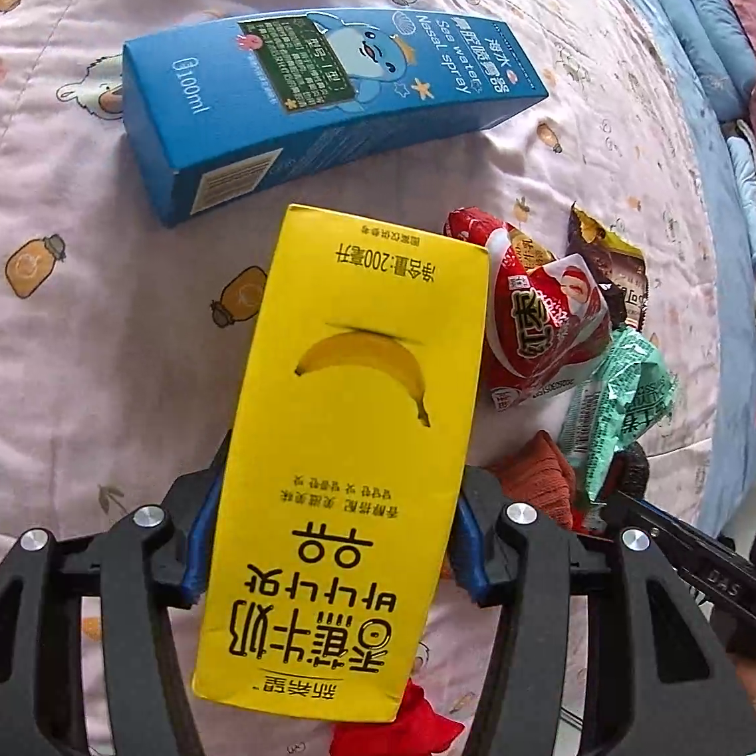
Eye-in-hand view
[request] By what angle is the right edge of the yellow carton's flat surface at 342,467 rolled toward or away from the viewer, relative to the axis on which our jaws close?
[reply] Away by 2°
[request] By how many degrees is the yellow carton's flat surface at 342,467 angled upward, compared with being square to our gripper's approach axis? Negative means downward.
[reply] 25
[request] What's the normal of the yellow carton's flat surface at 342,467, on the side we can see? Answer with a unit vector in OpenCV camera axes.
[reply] x=0.16, y=-0.07, z=-0.98
